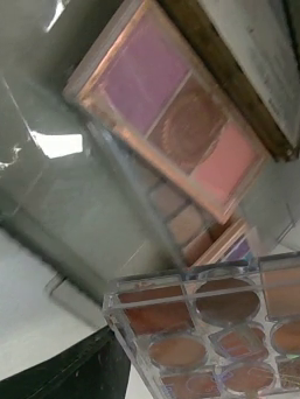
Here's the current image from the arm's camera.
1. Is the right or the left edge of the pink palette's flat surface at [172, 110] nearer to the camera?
left
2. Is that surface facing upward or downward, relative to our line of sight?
down
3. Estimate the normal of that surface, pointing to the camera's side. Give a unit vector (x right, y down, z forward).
(0.54, 0.35, -0.76)
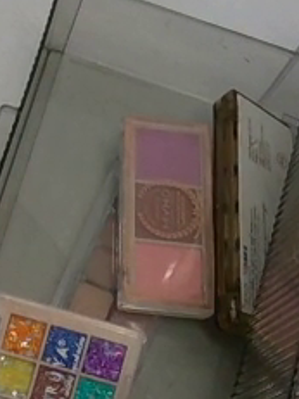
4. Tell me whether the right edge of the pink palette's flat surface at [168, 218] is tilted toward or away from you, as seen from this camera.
away
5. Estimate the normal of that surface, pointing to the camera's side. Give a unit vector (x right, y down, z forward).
(0.24, -0.50, -0.83)
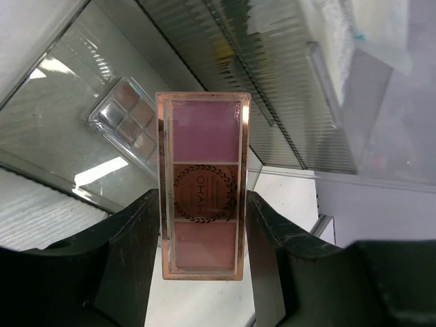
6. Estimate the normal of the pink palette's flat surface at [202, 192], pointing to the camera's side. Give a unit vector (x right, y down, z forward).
(0.02, 0.23, -0.97)
